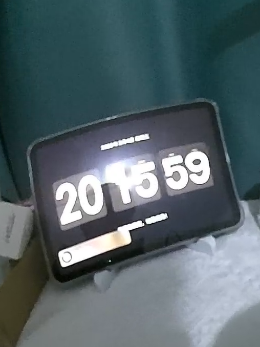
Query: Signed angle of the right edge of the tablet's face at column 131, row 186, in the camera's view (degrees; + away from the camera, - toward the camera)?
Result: 1
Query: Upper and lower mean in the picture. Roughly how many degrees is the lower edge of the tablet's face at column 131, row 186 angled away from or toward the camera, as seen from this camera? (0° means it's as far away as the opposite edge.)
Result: Toward by 12°.
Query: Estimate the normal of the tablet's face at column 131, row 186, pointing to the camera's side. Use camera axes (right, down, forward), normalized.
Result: (0.01, -0.25, -0.97)
